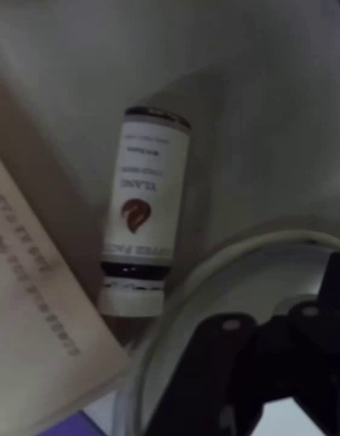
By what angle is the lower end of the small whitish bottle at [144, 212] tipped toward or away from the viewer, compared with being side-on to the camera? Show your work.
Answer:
Ends: lower [129, 317]; upper [158, 109]
Axis, upper to lower (right, down, forward): x=-0.12, y=0.99, z=-0.04
Result: 3 deg toward the viewer.
